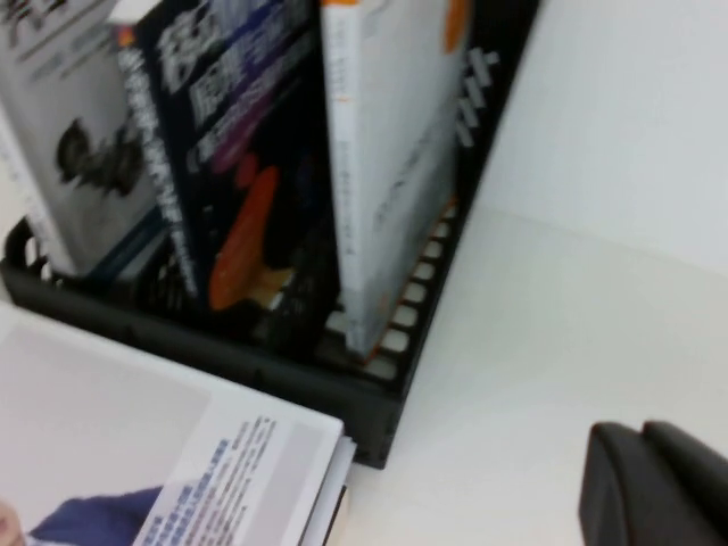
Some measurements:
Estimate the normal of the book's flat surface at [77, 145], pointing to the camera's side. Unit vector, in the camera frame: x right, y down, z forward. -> (0.92, 0.30, -0.25)
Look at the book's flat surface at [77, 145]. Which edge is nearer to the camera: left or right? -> Left.
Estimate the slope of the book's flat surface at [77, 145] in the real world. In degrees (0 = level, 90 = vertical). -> 84°.
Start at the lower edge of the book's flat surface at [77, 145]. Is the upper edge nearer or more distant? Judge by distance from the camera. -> Nearer.
